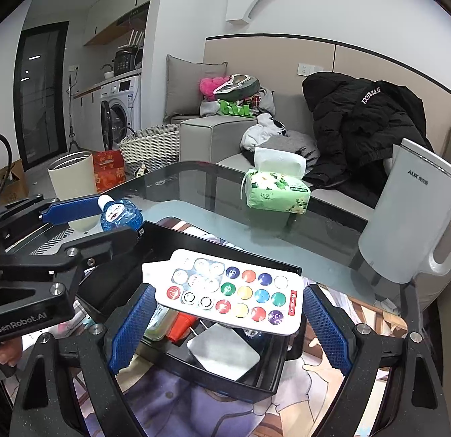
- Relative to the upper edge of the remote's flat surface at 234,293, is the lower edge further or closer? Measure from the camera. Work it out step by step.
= Normal (right, down, forward): x=-0.02, y=-0.64, z=-0.77
Result: closer
